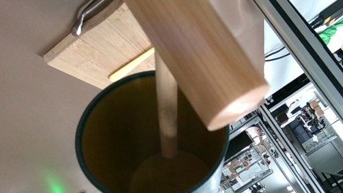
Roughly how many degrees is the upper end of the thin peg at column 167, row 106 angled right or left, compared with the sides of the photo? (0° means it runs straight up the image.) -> left by 5°
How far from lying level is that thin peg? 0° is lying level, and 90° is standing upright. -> 13°
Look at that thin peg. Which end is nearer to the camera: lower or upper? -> upper
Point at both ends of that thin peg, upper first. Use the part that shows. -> column 162, row 51 and column 171, row 158
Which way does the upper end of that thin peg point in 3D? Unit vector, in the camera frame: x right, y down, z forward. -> x=-0.03, y=-0.64, z=-0.76
